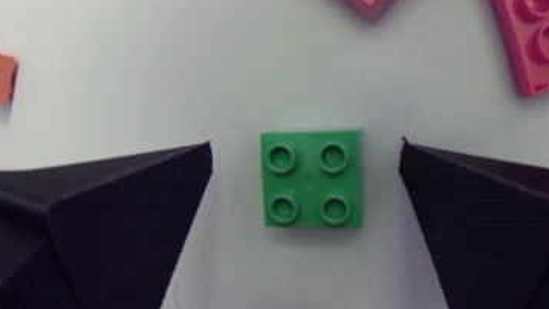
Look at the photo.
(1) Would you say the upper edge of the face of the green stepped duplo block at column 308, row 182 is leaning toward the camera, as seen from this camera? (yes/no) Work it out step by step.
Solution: Normal (right, down, forward): x=-0.17, y=0.17, z=-0.97
Result: yes
